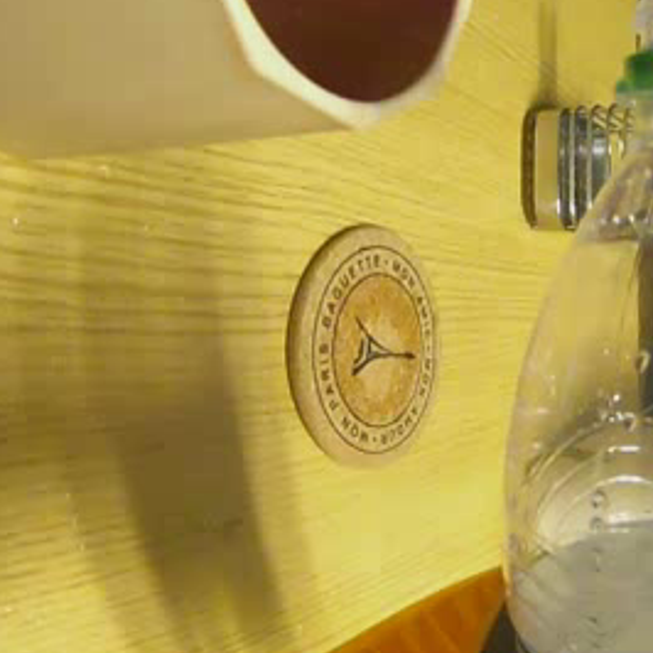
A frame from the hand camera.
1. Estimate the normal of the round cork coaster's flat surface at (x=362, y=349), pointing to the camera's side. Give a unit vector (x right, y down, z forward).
[0.78, -0.04, -0.63]
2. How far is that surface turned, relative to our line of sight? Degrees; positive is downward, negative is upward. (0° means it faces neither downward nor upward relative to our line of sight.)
-3
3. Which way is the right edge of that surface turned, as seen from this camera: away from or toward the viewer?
Away
